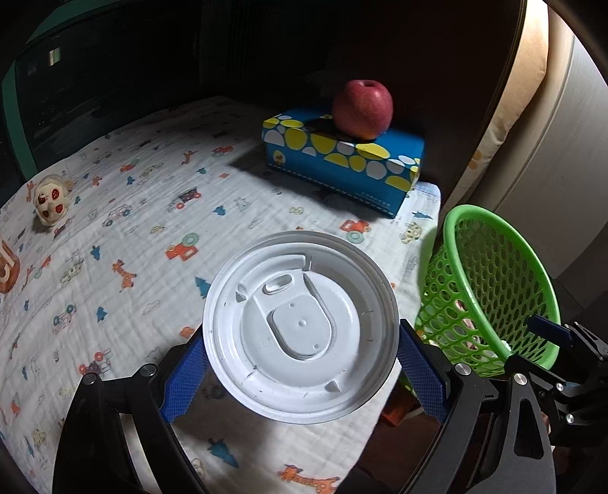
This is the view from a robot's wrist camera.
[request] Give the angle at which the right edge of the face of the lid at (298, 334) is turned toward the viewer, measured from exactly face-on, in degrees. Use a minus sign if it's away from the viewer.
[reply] -2
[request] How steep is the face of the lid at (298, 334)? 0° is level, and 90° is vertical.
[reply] 8°
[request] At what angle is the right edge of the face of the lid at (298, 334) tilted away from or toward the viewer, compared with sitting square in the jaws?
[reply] away by 3°
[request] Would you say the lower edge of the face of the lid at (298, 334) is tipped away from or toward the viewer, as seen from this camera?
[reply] toward
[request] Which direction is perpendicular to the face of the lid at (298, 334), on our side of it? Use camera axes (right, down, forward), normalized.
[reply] [0.06, -0.53, -0.85]
